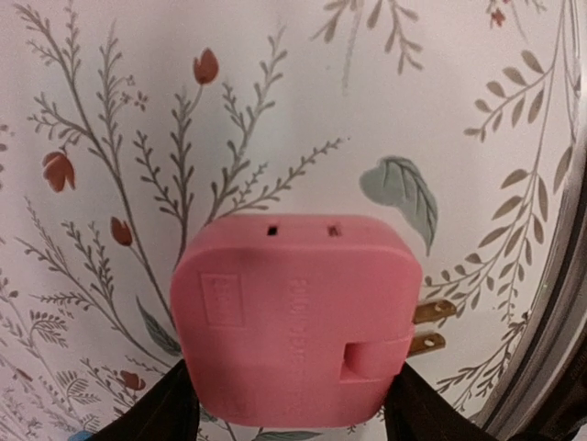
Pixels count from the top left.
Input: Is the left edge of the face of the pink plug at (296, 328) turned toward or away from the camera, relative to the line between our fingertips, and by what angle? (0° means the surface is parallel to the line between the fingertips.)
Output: 0 degrees
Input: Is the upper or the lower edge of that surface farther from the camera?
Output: lower
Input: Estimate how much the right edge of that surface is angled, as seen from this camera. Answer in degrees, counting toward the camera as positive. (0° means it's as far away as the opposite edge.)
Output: -1
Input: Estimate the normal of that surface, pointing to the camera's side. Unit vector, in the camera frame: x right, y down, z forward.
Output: x=0.01, y=0.36, z=-0.93
